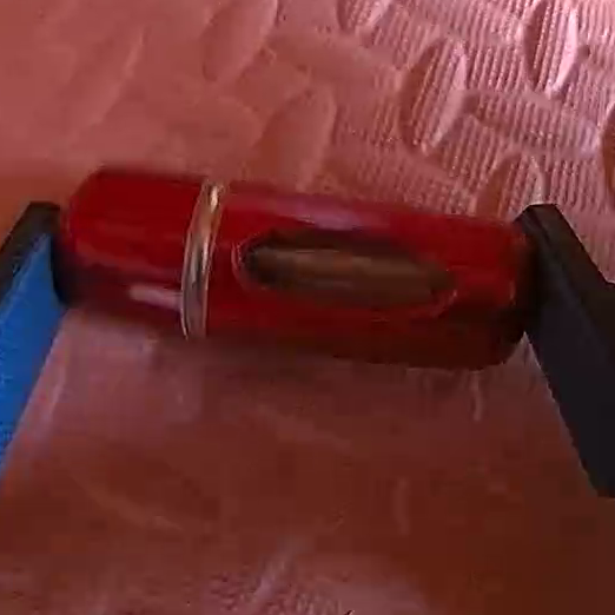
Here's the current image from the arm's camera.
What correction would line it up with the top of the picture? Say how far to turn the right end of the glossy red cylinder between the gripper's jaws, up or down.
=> turn it 9° up
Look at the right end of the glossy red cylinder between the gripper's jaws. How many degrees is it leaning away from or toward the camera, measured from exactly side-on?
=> 3° toward the camera
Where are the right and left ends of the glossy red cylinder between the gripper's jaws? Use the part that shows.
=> 527,302 and 56,226
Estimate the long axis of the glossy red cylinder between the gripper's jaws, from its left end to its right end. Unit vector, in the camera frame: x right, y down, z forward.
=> [0.99, 0.16, -0.01]
